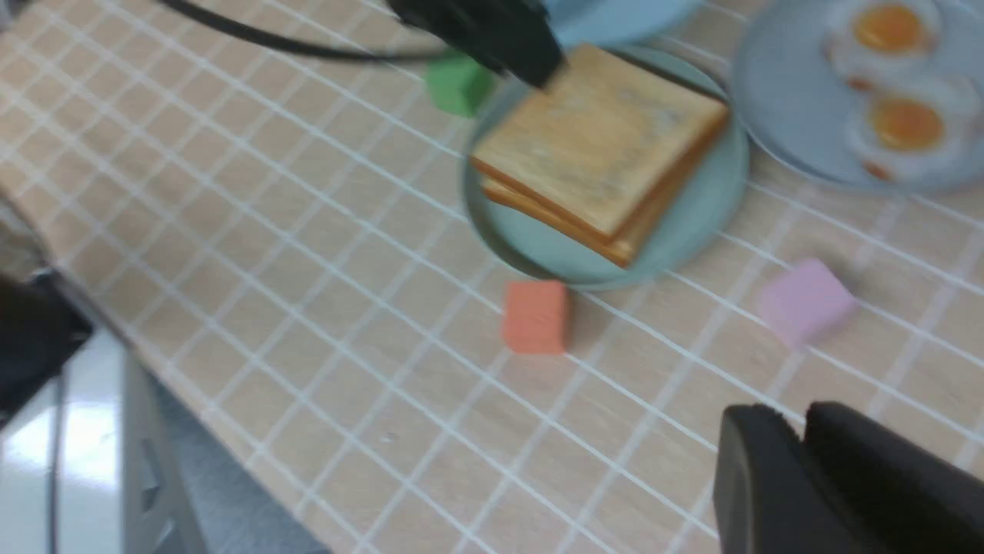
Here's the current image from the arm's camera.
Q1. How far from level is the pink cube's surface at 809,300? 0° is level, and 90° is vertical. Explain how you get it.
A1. Normal (right, down, forward): [-0.24, -0.41, -0.88]
Up: [-0.23, -0.41, -0.88]
Result: 0°.

